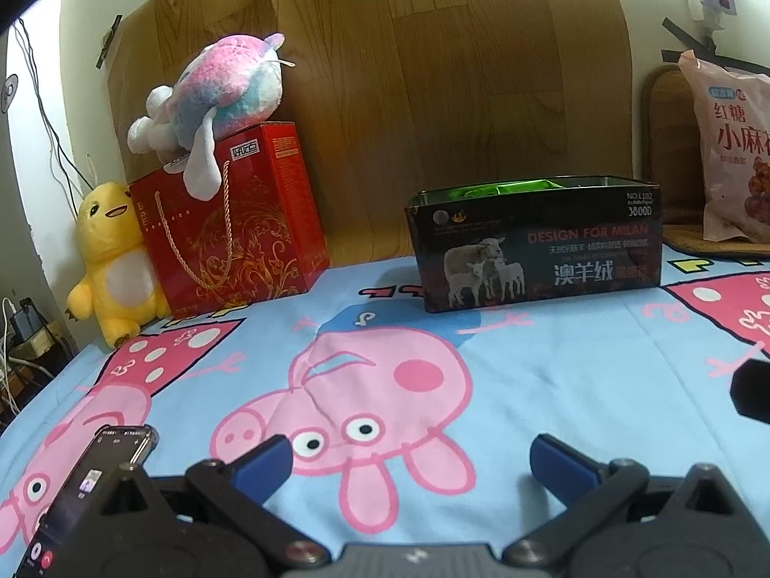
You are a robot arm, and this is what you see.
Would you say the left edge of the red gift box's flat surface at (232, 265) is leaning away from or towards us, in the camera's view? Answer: away
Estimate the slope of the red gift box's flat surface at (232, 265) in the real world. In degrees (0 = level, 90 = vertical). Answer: 89°
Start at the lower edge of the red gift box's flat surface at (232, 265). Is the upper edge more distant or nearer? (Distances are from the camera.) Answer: nearer
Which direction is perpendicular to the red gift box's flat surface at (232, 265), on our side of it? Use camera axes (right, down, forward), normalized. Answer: x=-0.10, y=0.39, z=-0.91
